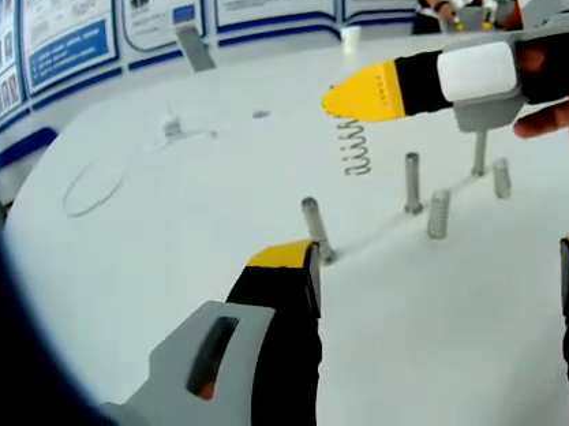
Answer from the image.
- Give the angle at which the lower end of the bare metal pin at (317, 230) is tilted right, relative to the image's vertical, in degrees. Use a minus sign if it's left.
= 21
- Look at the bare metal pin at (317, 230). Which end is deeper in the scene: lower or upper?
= The lower end.
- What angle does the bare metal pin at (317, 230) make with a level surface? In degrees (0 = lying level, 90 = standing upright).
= 87°.
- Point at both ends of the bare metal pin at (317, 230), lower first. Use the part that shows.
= (330, 262) and (306, 198)
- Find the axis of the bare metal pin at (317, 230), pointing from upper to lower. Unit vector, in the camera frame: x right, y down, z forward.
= (0.29, 0.75, 0.59)
